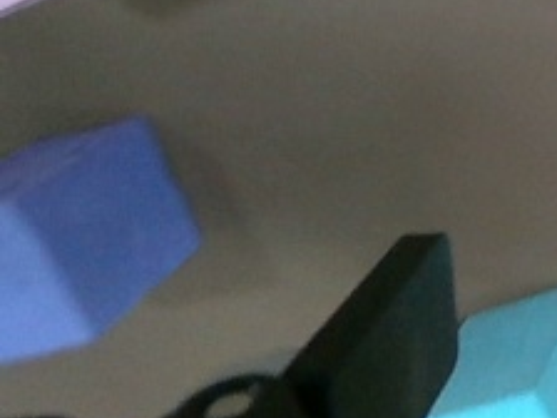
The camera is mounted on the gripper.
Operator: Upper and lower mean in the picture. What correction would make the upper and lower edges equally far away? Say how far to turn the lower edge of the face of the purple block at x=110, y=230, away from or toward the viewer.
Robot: turn it 11° away from the viewer
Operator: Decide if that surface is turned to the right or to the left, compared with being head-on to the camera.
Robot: right
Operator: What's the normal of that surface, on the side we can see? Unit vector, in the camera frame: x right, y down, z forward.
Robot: [0.72, -0.16, -0.67]
